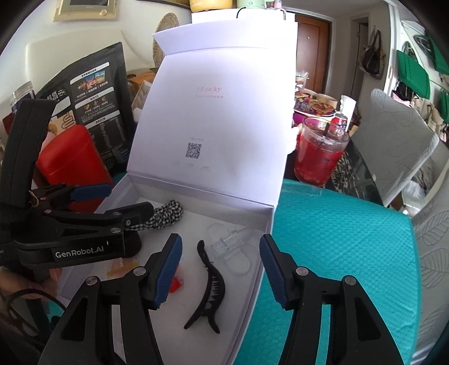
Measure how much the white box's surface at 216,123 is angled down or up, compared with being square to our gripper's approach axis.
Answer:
up by 15 deg
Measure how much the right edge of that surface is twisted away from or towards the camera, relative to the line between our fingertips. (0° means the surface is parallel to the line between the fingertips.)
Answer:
towards by 16 deg
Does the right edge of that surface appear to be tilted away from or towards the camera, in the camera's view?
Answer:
towards
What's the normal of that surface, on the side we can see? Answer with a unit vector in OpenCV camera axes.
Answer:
(-0.25, -0.05, -0.97)
